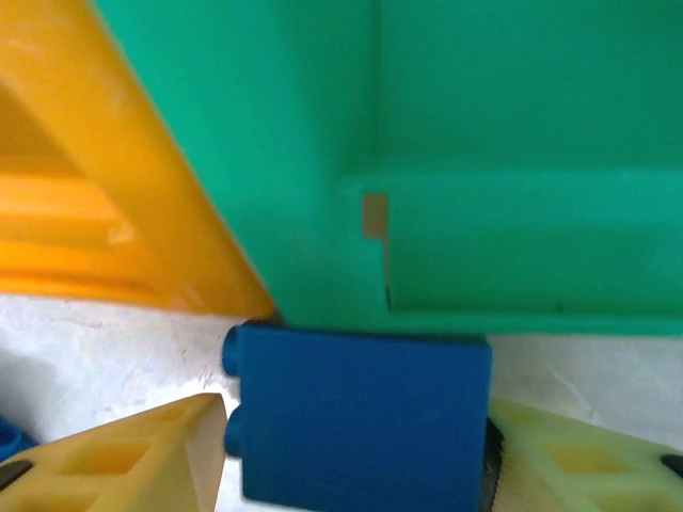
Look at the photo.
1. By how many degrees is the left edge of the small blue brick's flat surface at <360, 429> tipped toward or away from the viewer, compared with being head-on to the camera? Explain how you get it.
Normal (right, down, forward): (-0.14, 0.12, -0.98)
Result: 7 degrees away from the viewer
